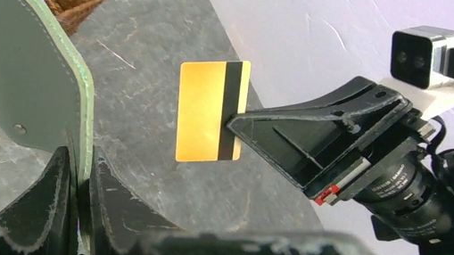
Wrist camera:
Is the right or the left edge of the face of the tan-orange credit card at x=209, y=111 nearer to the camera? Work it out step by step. Normal (right, down, forward): x=0.29, y=0.39, z=-0.88
Result: left
